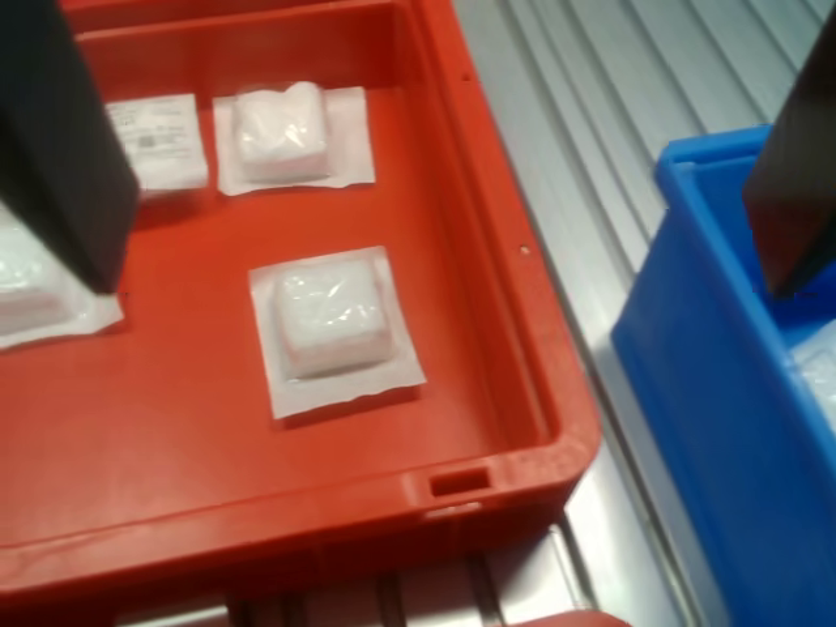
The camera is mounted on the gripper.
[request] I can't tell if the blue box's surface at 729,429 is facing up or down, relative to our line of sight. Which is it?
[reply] Down.
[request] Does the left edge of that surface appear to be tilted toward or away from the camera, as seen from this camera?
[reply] Away from the camera.
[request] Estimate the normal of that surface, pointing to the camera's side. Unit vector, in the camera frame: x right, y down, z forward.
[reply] [-0.97, 0.22, -0.11]
